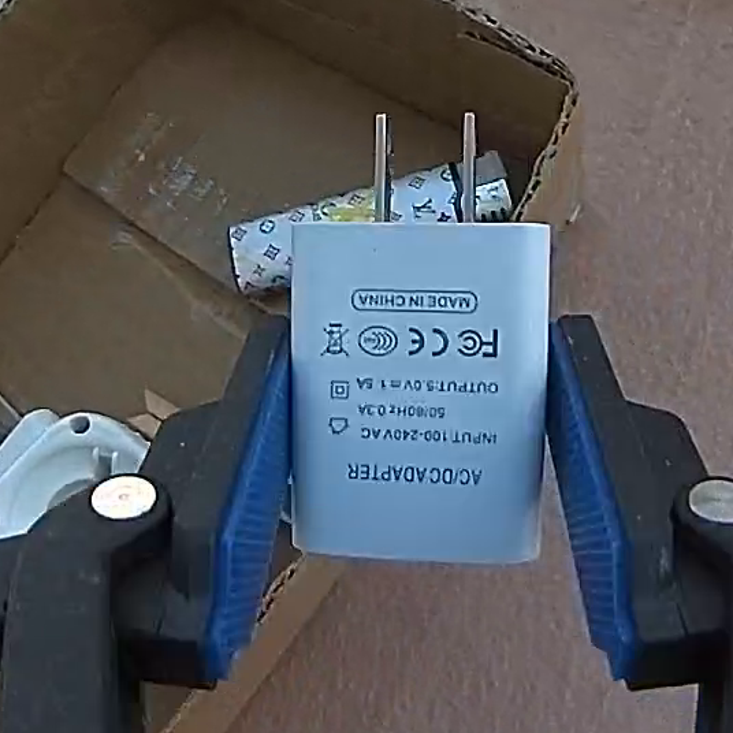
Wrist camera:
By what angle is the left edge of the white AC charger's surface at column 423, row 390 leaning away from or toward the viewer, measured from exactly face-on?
6° away from the viewer.
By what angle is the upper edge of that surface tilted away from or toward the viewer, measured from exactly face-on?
6° toward the viewer.
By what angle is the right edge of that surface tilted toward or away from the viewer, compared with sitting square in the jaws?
7° toward the viewer.
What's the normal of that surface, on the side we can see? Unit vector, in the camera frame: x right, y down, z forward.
[-0.17, 0.08, -0.98]
